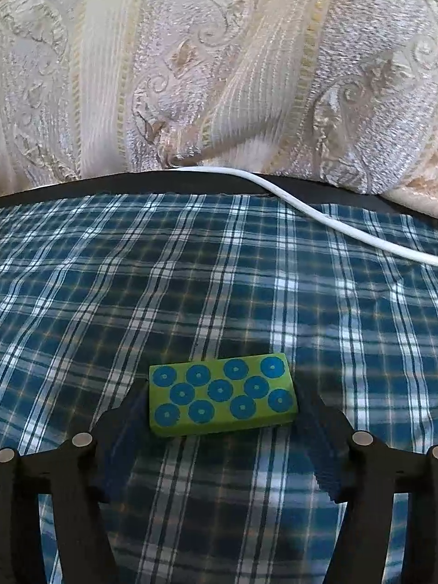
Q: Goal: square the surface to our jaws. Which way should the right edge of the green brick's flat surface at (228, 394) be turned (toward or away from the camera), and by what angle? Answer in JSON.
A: {"turn": "toward", "degrees": 2}
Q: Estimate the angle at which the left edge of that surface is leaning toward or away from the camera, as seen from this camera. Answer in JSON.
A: {"direction": "toward", "degrees": 3}
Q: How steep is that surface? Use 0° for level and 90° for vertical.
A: 3°
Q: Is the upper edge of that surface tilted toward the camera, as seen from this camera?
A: No
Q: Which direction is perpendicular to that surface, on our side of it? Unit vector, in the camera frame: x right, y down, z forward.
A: (0.02, -0.65, -0.76)
